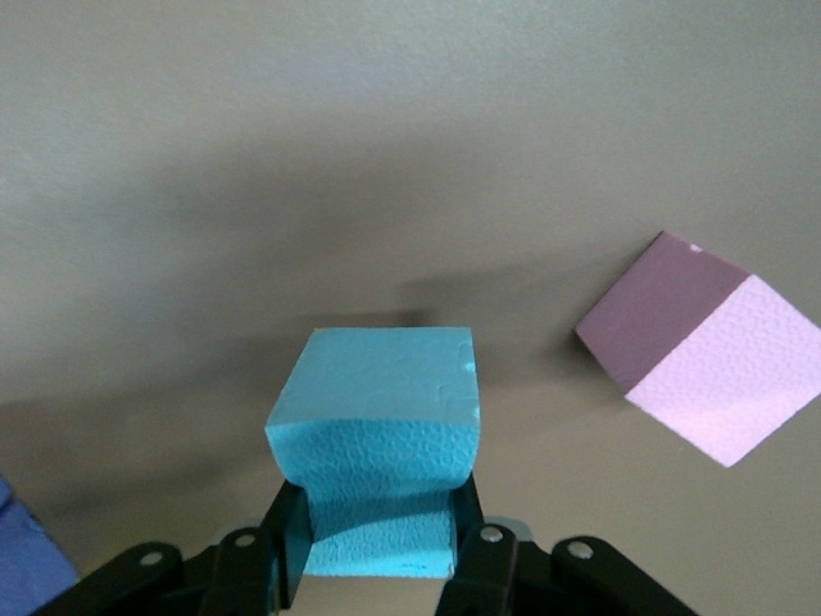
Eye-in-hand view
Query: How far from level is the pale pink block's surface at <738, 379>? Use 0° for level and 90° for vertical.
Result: 1 deg
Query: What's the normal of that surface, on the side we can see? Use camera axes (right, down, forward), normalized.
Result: (0.00, 0.40, -0.92)
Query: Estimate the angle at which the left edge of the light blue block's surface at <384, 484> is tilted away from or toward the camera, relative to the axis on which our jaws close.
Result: 3 deg away
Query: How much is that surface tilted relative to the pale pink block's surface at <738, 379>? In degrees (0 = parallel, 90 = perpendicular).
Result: 3 deg
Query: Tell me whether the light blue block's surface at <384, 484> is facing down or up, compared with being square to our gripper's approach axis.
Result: down
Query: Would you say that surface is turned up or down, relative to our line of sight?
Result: down
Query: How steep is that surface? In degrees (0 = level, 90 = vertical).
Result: 5 deg
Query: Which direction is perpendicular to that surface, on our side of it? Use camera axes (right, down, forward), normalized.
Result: (-0.05, 0.37, -0.93)
